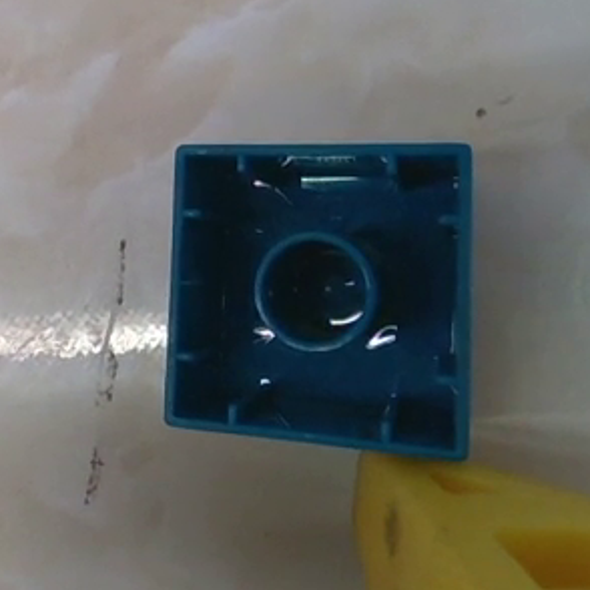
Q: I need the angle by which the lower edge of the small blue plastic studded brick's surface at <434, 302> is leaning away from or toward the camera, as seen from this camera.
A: away by 3°
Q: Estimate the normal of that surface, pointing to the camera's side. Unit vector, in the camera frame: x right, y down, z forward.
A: [-0.25, 0.04, -0.97]
